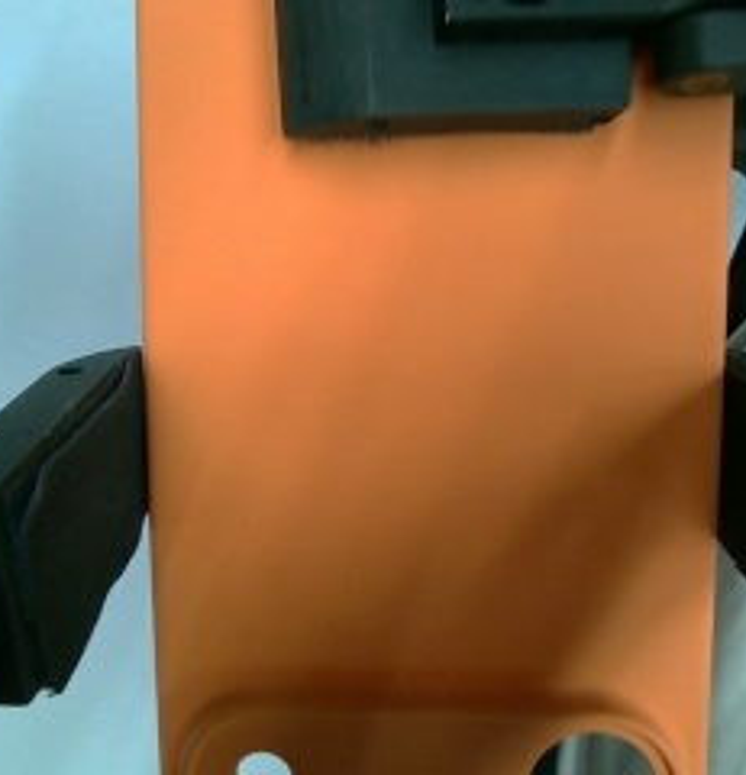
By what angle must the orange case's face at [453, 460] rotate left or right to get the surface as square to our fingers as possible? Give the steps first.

Normal (right, down, forward): x=-0.04, y=0.08, z=-1.00
Fingers: x=0.01, y=-0.30, z=0.95
Result: turn it 2° right

